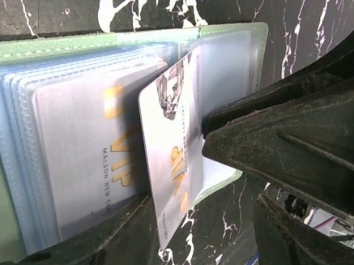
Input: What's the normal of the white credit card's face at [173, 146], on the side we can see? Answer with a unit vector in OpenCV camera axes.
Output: [0.86, 0.22, -0.46]
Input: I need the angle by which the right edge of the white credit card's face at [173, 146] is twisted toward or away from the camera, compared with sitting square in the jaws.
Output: Away from the camera by 65°.
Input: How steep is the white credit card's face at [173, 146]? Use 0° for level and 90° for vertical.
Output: 15°.
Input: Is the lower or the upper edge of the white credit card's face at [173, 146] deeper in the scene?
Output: The lower edge.
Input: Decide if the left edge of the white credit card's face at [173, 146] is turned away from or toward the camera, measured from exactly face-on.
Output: Toward the camera.
